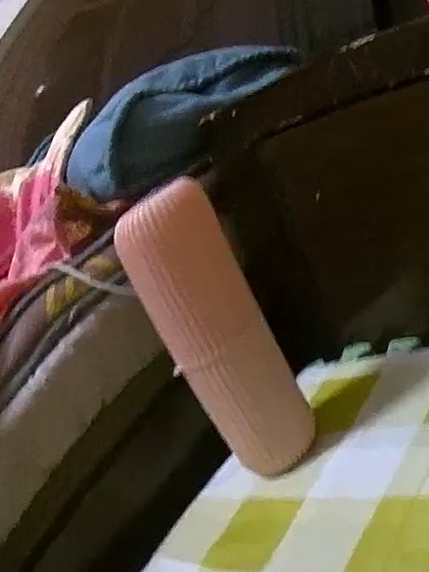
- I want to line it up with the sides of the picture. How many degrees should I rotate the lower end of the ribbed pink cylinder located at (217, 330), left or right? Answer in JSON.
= {"turn": "left", "degrees": 26}
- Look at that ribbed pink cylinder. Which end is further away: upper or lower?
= the lower end
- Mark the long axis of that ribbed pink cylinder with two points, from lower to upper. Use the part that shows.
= (290, 467) and (157, 191)
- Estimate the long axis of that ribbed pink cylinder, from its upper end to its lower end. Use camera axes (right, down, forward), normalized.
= [0.46, 0.87, 0.20]
